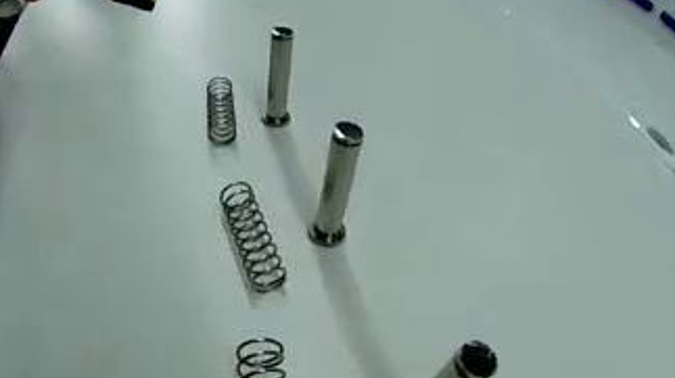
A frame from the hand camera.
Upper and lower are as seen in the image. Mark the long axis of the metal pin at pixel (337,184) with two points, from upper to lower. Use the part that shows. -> (350,122) and (324,245)
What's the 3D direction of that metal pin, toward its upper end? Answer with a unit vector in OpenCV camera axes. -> x=0.15, y=-0.71, z=-0.69
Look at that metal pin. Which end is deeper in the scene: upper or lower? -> the lower end
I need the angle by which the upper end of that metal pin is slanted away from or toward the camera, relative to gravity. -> 1 deg toward the camera
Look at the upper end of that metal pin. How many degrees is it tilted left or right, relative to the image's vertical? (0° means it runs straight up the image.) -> 12 deg right
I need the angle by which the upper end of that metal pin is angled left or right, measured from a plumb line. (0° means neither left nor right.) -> 1 deg left
